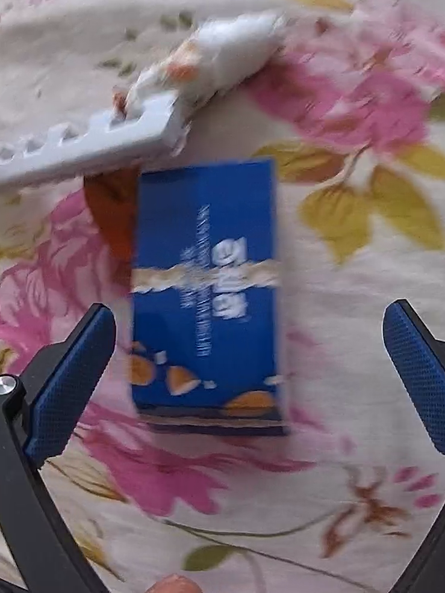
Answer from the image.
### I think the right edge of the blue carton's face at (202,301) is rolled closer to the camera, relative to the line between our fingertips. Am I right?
yes

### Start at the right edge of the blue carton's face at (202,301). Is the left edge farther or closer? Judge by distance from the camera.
farther

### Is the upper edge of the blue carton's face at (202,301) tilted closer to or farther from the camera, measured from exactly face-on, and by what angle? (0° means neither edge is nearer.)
farther from the camera by 5°

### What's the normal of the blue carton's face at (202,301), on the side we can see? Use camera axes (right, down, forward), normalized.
[-0.23, -0.09, -0.97]

